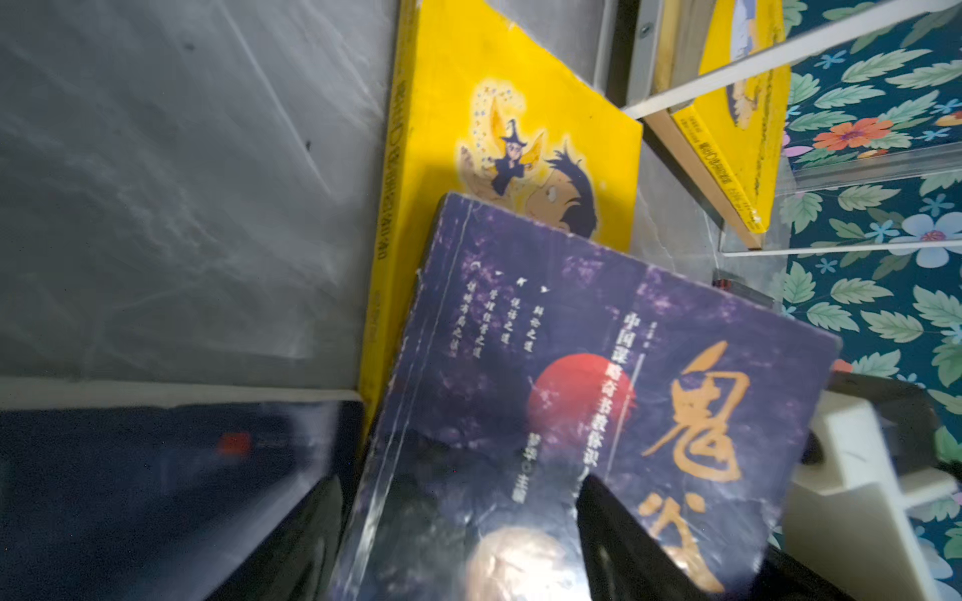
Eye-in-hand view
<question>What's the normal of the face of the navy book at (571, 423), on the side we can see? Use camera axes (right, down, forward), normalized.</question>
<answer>[0.17, -0.01, -0.99]</answer>
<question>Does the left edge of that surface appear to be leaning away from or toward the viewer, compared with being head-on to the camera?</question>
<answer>Toward</answer>
